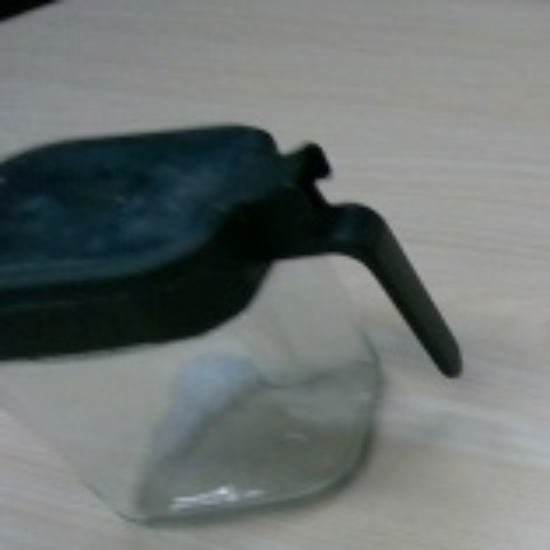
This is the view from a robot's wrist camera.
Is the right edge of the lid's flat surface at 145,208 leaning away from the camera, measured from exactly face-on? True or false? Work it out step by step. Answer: Normal (right, down, forward): (-0.34, -0.74, -0.58)
Result: False
